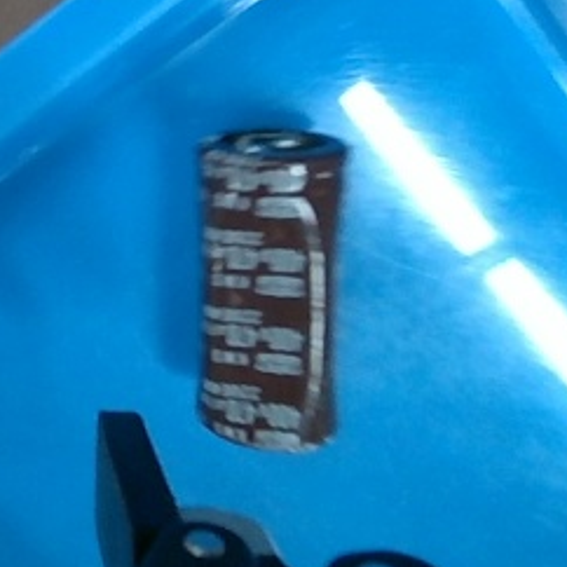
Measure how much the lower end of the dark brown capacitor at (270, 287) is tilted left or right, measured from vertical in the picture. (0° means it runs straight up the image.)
1 deg right
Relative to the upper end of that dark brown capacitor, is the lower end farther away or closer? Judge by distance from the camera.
farther away
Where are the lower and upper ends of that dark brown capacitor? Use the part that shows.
(272, 449) and (267, 131)
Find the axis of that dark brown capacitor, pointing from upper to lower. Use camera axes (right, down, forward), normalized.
[-0.01, 0.93, 0.37]
